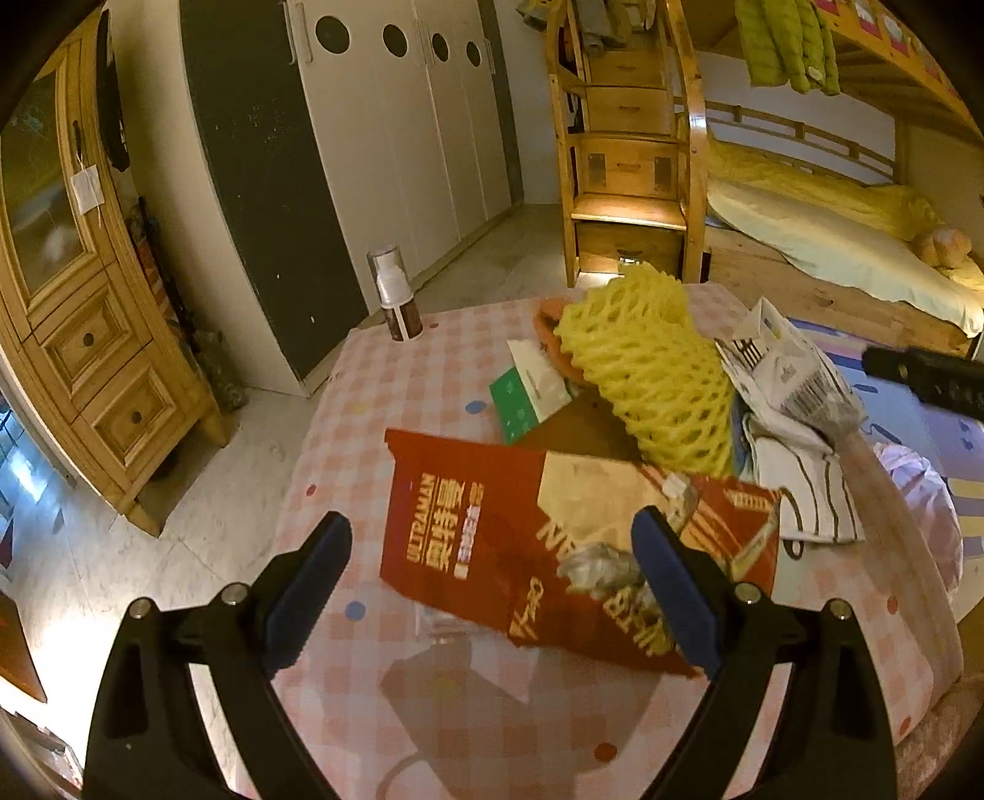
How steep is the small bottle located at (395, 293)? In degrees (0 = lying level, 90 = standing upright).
80 degrees
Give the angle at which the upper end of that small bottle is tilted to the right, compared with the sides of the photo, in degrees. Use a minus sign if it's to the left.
-16
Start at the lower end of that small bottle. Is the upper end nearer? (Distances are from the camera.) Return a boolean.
True
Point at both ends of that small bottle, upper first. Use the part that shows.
(382, 247) and (409, 340)
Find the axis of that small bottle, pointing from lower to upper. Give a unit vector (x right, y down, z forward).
x=-0.19, y=-0.84, z=-0.50
